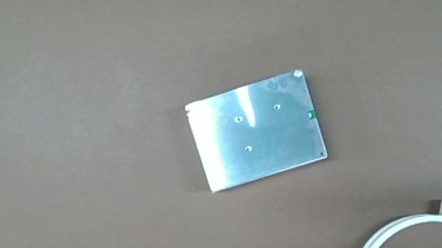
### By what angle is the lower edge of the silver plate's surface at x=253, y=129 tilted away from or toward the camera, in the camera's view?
toward by 1 deg

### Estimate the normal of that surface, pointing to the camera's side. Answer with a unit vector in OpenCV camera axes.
[-0.02, -0.02, -1.00]

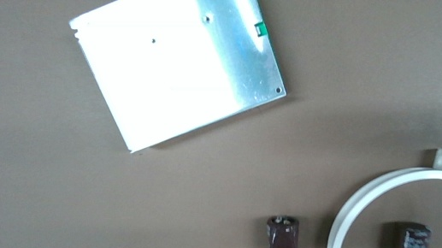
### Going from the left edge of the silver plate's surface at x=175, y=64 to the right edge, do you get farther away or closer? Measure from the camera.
closer

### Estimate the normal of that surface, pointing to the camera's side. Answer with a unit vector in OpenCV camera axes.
[-0.14, 0.08, -0.99]

